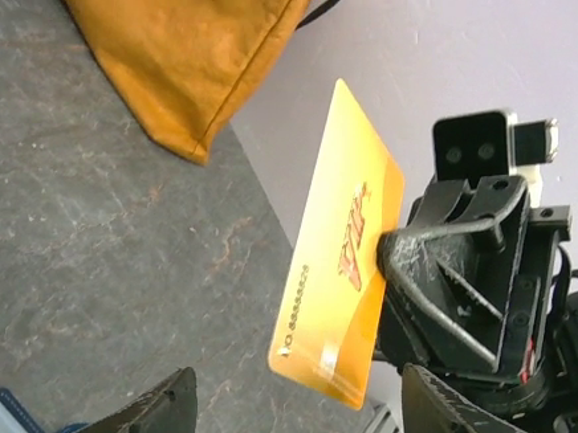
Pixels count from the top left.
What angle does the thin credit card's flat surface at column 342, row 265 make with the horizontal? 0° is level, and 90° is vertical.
27 degrees
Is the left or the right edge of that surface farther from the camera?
the right edge
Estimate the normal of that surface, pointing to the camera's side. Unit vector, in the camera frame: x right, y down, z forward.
[0.81, -0.07, -0.58]
